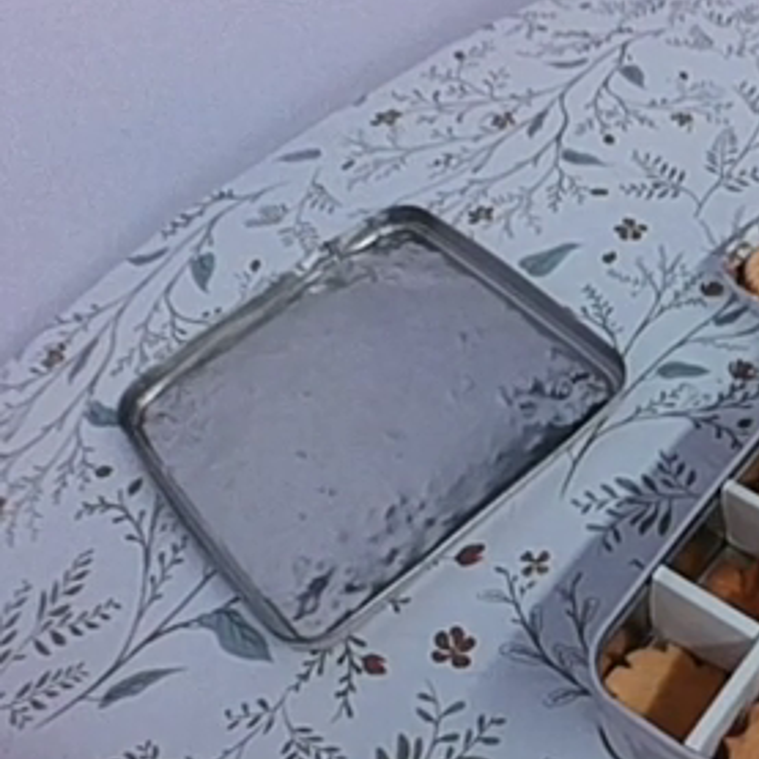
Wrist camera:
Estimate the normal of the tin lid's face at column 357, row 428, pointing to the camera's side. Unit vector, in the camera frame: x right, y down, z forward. (-0.25, -0.64, -0.72)
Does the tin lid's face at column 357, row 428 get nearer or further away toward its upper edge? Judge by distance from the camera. Further away.
